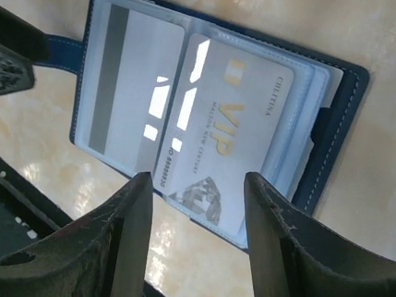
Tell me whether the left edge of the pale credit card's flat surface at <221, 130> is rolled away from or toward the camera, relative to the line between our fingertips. away from the camera
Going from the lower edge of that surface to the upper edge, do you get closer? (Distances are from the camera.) yes
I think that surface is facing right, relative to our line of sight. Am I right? no
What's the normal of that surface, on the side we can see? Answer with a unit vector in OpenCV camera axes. (-0.54, 0.22, -0.81)
